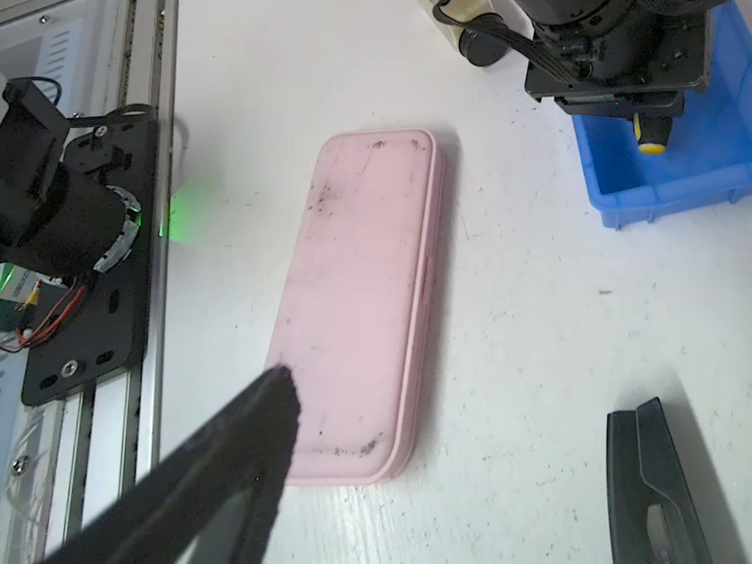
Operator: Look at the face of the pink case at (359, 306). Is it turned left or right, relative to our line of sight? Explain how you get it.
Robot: Normal (right, down, forward): x=-0.39, y=-0.26, z=-0.88
Result: left
